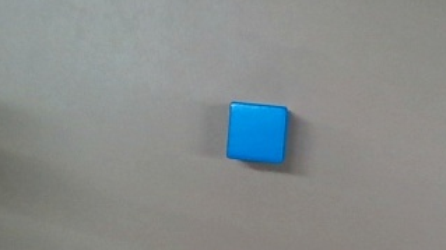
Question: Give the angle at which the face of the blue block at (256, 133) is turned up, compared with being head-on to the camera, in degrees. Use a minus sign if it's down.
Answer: 2

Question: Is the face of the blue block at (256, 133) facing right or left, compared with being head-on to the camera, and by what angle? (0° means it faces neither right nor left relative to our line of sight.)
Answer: left by 5 degrees

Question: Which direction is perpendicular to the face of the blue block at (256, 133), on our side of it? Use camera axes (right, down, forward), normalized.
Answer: x=-0.15, y=-0.04, z=-0.99

